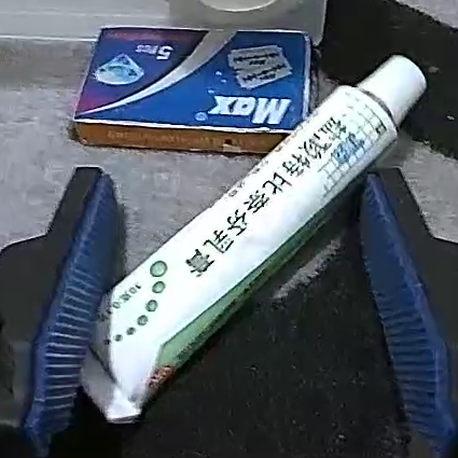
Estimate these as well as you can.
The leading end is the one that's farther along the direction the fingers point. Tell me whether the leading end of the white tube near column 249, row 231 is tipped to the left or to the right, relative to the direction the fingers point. to the right
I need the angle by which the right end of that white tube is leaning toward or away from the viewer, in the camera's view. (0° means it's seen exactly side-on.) away from the viewer by 16°
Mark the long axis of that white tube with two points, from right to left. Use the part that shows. column 412, row 63 and column 78, row 389
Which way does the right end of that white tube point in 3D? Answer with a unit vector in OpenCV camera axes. x=0.70, y=-0.68, z=0.22
